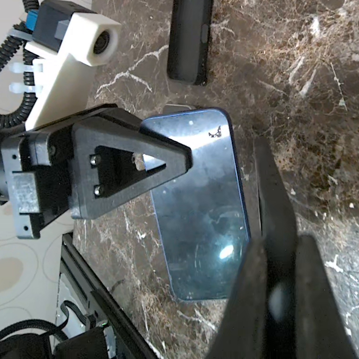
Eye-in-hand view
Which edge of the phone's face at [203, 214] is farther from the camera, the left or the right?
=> the left edge
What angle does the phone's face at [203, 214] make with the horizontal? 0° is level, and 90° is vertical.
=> 38°
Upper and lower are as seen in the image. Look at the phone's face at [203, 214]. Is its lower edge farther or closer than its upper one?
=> farther
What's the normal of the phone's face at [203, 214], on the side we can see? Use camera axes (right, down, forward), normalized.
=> [-0.40, 0.41, -0.82]
